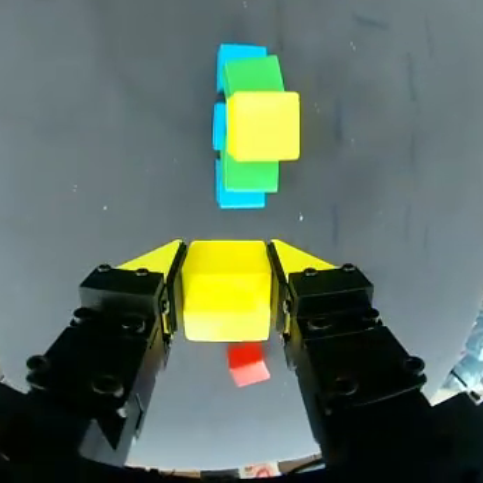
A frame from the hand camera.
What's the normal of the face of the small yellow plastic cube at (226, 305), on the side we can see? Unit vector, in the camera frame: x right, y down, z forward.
[0.02, 0.38, -0.92]
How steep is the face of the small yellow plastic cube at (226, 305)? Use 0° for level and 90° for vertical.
7 degrees
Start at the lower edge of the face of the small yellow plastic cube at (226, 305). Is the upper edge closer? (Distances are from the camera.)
yep
